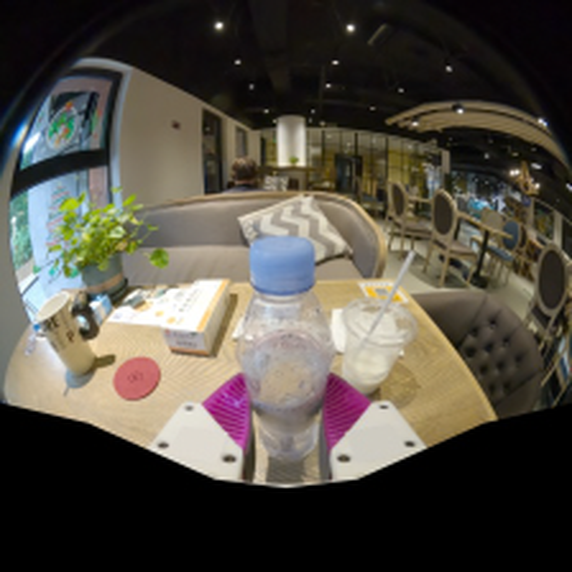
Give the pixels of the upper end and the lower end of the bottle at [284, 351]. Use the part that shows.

[279, 238] and [290, 461]

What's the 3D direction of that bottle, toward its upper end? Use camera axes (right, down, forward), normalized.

(-0.03, -0.94, -0.33)

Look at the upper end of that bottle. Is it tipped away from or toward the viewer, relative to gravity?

Away from the viewer.

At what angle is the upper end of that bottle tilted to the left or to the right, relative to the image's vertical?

3° to the left.

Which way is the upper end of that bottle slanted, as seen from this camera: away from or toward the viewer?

Toward the viewer.

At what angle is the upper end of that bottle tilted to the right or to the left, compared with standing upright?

2° to the left.

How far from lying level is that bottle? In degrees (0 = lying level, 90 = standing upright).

81°.

